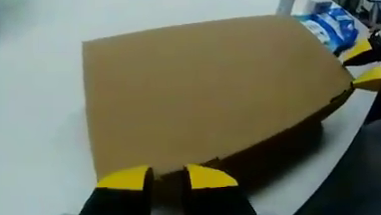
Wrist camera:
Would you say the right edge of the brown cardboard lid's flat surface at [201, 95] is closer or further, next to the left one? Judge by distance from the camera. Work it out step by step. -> Normal (right, down, forward): x=0.15, y=-0.54, z=-0.83
Result: further
